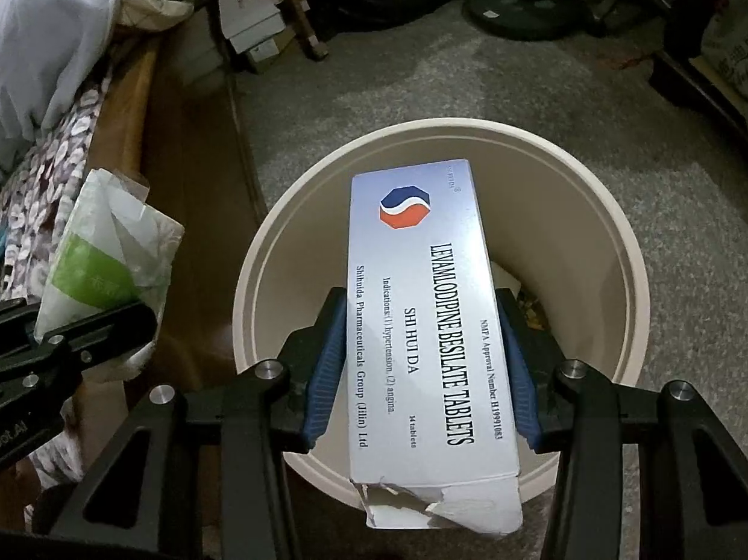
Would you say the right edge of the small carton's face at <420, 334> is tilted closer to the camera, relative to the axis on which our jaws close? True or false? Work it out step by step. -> Normal (right, down, forward): (-0.31, -0.43, -0.85)
Line between the fingertips: (0.99, 0.01, -0.11)
Result: true
